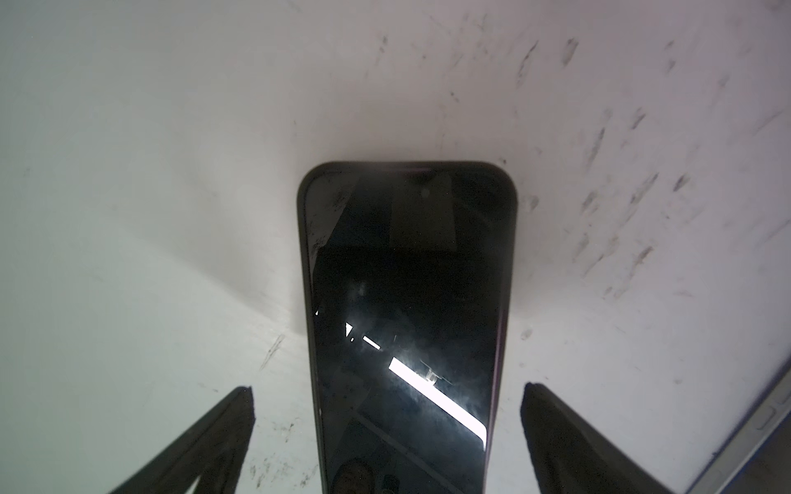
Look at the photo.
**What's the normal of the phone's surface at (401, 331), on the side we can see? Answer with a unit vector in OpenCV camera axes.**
[-0.02, 0.25, -0.97]

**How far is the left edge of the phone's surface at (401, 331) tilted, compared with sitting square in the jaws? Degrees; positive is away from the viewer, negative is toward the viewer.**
2

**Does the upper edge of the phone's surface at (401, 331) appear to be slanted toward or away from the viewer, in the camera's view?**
toward the viewer

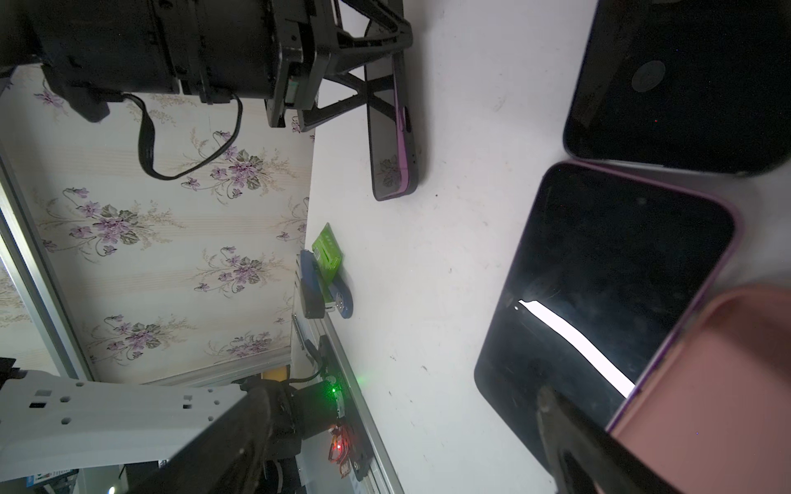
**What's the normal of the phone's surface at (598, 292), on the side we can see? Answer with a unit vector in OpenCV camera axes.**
[-0.84, 0.07, -0.53]

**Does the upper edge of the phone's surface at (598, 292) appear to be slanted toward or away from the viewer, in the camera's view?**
toward the viewer

